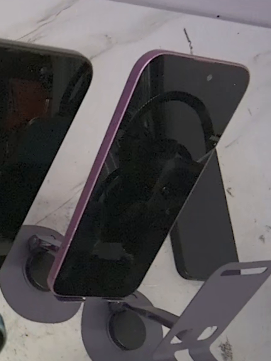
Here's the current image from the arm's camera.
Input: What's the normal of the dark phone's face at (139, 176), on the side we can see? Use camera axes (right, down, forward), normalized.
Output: x=0.56, y=0.41, z=-0.72
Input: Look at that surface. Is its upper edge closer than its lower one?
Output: Yes.
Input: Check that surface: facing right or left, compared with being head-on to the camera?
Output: Right.
